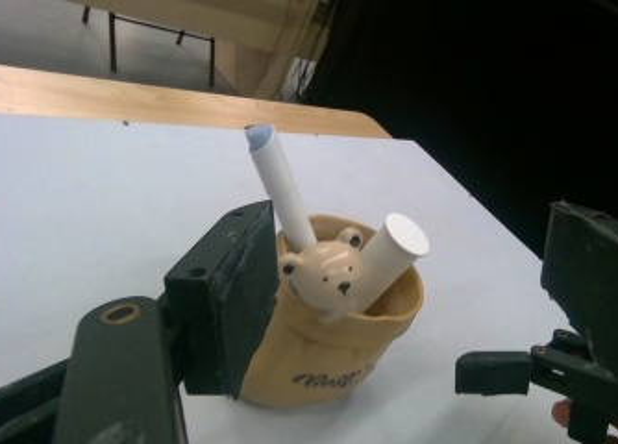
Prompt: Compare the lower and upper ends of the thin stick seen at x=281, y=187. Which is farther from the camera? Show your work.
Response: Ends: upper x=257, y=123; lower x=305, y=247
Axis, lower to upper (right, down, forward): [-0.30, -0.83, -0.46]
Result: Lower

